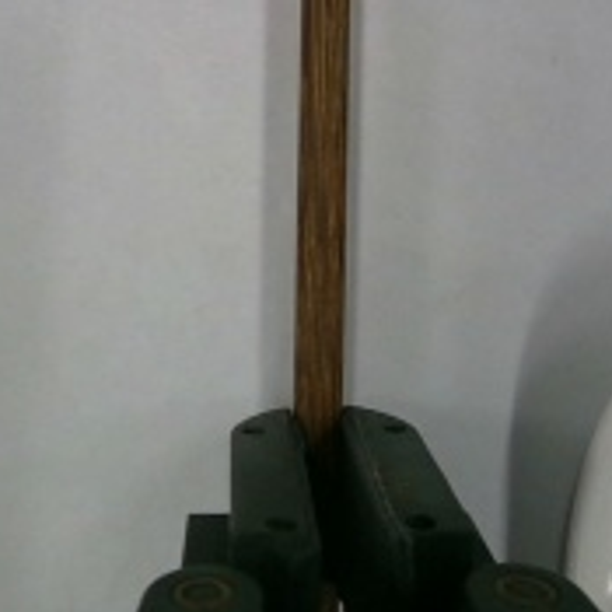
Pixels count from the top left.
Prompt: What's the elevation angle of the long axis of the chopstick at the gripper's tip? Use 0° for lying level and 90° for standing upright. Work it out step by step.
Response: Ends: lower (318, 452); upper (325, 1)
Axis, upper to lower (right, down, forward): [-0.01, 1.00, -0.01]
Up: [0.04, -0.01, -1.00]
Result: 0°

